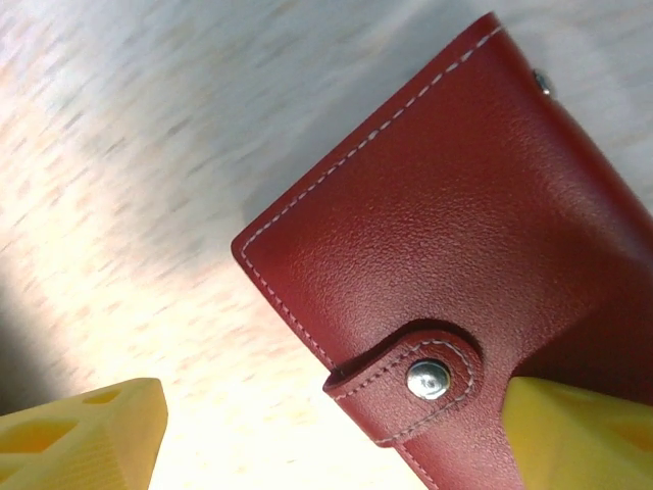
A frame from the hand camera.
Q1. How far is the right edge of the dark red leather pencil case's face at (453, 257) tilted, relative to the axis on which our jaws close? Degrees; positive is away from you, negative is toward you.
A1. -16

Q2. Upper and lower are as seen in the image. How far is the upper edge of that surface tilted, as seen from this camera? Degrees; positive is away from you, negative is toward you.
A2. -17

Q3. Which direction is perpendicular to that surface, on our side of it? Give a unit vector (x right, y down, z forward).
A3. (-0.29, 0.27, -0.92)

